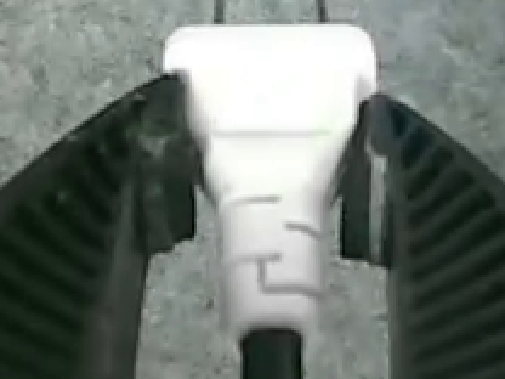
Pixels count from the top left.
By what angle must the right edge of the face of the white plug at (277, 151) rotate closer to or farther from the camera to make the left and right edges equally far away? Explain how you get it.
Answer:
Normal (right, down, forward): (-0.12, -0.34, -0.93)
Result: Turn it farther from the camera by 6 deg.
